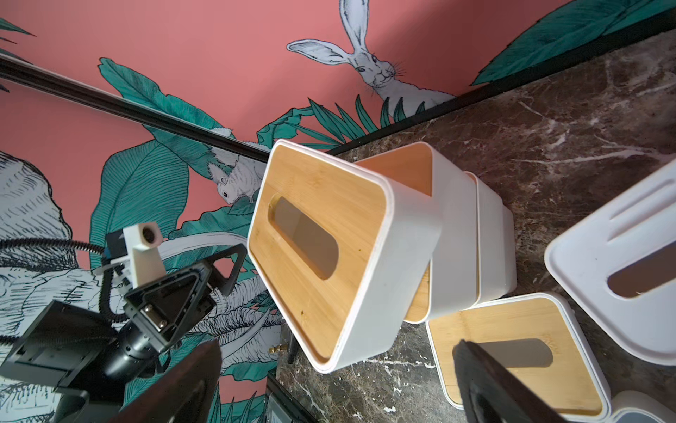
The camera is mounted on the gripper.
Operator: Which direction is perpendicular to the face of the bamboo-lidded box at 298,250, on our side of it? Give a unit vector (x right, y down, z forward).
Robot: [-0.75, -0.15, -0.65]
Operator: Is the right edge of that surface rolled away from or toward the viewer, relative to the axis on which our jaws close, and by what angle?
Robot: Toward the viewer by 49 degrees
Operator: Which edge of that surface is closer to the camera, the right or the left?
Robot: The right edge
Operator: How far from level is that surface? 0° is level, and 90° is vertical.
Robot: 1 degree
